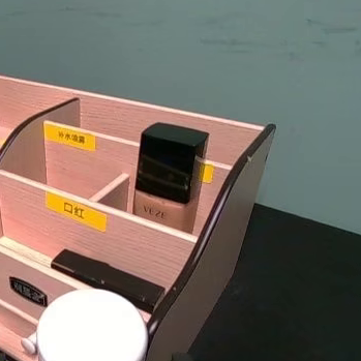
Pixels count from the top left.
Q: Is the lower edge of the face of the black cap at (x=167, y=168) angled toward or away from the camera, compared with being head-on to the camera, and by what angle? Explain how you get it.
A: Normal (right, down, forward): (-0.32, 0.38, -0.86)
Result: 23° away
